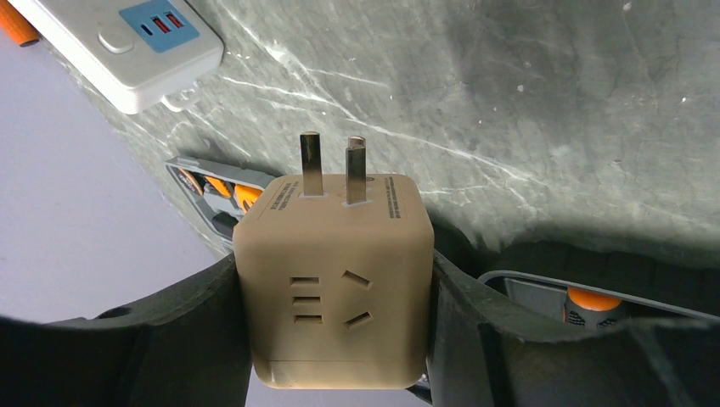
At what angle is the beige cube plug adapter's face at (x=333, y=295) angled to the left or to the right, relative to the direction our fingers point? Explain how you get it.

Normal (right, down, forward): x=-0.01, y=0.29, z=-0.96
Fingers: x=0.01, y=-0.77, z=0.64
Result: Left by 1 deg.

